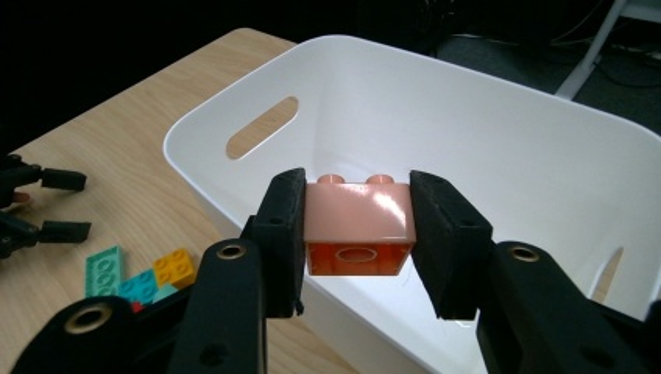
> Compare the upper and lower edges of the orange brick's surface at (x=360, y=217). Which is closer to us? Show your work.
Normal (right, down, forward): [0.00, -0.47, -0.88]
Result: The lower edge
